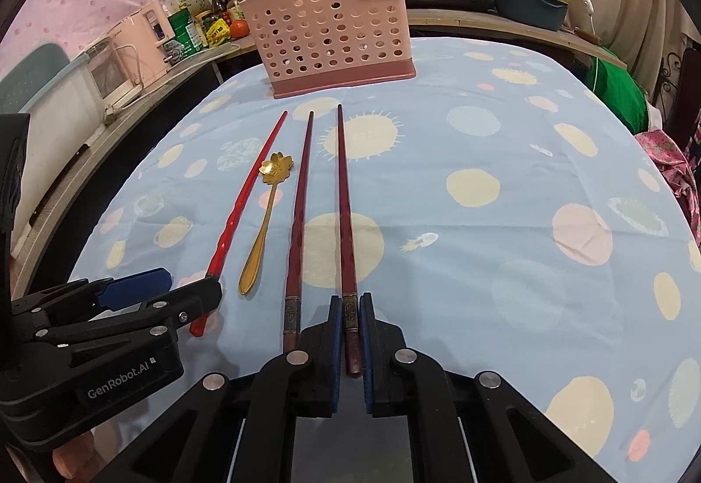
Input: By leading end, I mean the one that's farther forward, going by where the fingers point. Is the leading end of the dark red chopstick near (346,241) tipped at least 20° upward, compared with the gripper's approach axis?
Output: yep
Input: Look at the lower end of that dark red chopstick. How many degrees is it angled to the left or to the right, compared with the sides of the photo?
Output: 3° right
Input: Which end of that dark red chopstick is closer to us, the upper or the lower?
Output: lower
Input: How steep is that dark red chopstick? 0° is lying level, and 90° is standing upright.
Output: 1°
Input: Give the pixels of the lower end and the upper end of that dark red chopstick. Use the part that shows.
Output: (354,377) and (339,104)
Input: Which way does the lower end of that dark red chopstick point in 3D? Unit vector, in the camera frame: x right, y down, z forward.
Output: x=0.05, y=0.79, z=-0.61
